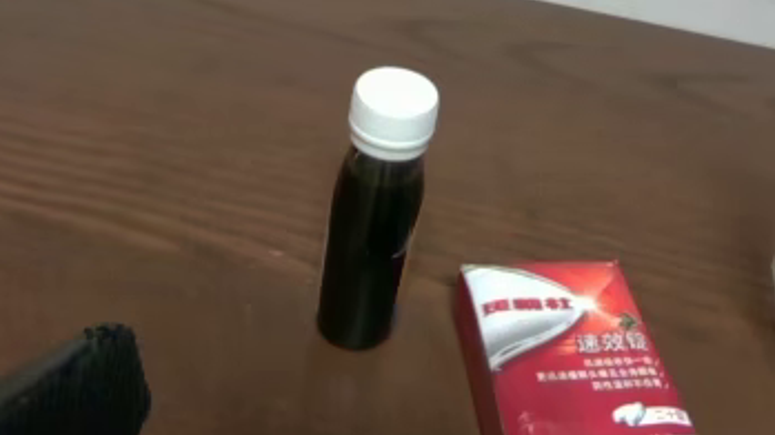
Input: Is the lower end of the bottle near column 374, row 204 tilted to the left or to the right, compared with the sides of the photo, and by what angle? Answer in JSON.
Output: {"direction": "left", "degrees": 11}
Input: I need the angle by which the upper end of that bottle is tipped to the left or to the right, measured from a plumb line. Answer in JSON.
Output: {"direction": "none", "degrees": 0}
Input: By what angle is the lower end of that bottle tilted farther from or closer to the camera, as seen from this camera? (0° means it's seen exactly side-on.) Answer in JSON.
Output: {"direction": "farther", "degrees": 42}
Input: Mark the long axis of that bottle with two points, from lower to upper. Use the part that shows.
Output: column 347, row 348 and column 400, row 68
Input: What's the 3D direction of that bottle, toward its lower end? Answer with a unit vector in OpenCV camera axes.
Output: (-0.15, 0.74, 0.66)
